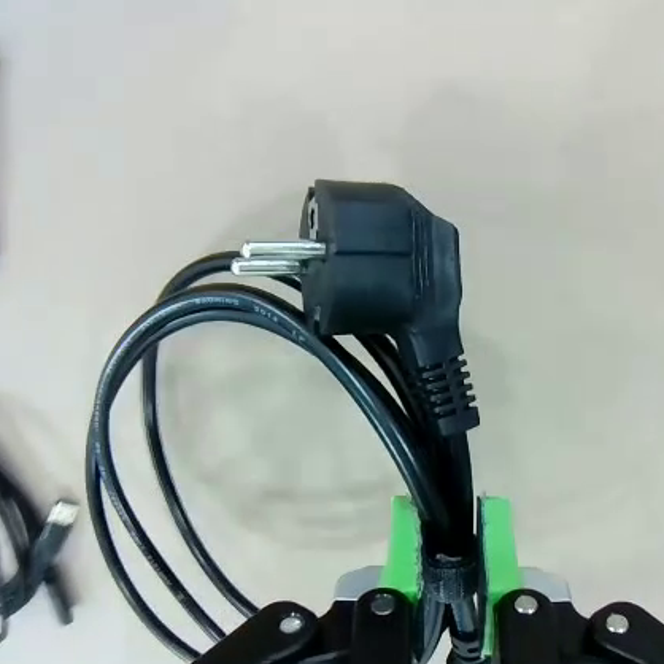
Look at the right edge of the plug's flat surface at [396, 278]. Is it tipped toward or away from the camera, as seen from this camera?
away
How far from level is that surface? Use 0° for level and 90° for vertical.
23°
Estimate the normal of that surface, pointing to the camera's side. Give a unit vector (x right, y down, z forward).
[0.21, 0.15, -0.97]
